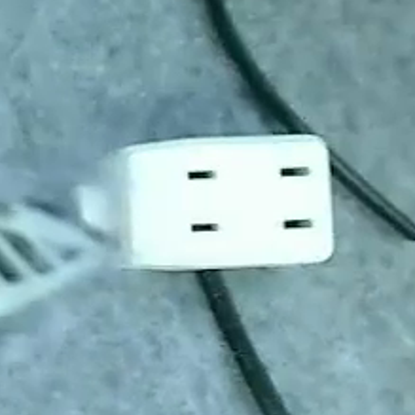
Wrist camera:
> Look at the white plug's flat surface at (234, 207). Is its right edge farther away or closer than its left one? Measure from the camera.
farther away
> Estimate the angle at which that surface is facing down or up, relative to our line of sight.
up by 7°
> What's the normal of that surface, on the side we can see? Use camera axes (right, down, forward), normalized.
[0.45, -0.10, -0.88]
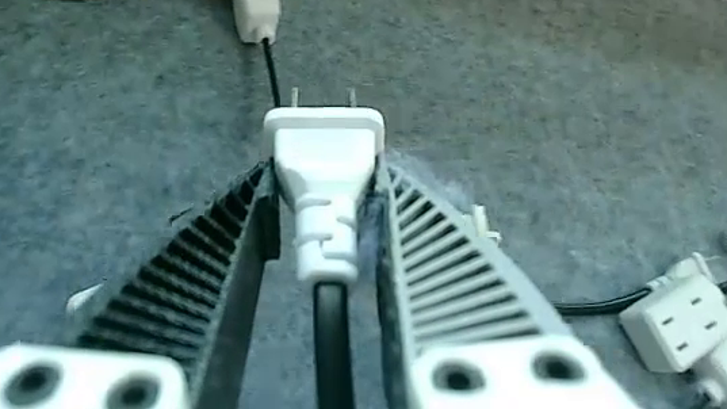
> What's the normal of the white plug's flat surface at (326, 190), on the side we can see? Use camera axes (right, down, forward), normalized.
[0.02, -0.47, -0.88]
